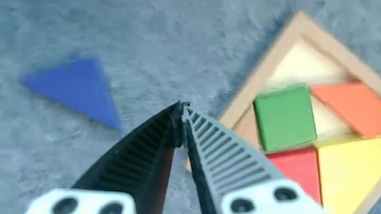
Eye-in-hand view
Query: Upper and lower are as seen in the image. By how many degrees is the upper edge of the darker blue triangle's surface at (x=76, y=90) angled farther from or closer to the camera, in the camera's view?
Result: Closer by 9°.
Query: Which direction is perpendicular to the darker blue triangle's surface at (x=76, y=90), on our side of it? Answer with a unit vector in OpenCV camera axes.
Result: (0.07, 0.21, -0.98)
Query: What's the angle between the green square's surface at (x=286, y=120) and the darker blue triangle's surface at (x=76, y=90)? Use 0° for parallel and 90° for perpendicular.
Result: 1°.
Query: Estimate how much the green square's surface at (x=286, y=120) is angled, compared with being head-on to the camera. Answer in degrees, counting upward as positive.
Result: -16
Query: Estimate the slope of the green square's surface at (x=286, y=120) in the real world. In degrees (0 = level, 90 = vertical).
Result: 1°.
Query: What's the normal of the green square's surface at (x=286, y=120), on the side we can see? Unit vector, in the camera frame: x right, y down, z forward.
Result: (0.04, 0.22, -0.98)
